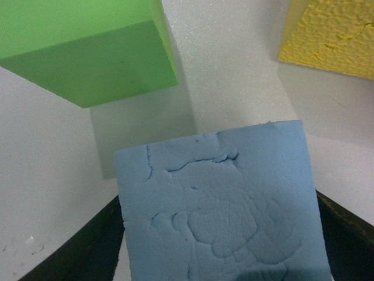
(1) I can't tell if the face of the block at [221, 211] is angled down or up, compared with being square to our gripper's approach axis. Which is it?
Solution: up
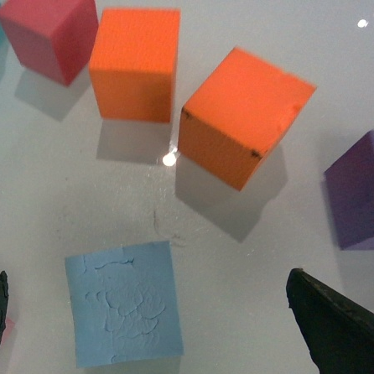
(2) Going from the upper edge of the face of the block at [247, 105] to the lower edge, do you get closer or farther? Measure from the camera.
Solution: closer
